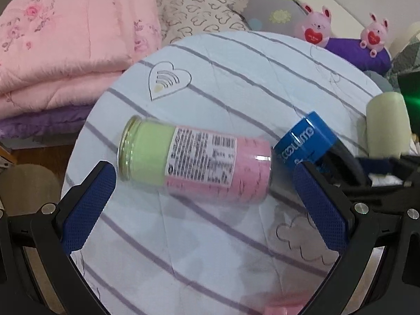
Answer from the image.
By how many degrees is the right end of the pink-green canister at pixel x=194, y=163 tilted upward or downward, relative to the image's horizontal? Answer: down by 14°
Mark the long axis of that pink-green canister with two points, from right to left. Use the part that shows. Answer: x=270, y=178 and x=120, y=142
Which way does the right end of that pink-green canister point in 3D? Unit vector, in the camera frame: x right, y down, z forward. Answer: x=0.97, y=0.23, z=0.02
